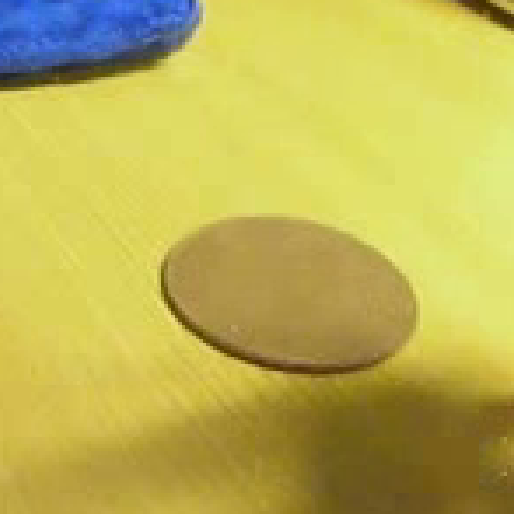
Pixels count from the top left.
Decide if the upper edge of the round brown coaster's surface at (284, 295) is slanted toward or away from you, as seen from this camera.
away from me
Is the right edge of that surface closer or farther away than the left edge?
farther away
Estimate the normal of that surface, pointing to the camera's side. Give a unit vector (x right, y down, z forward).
[0.27, -0.79, -0.54]
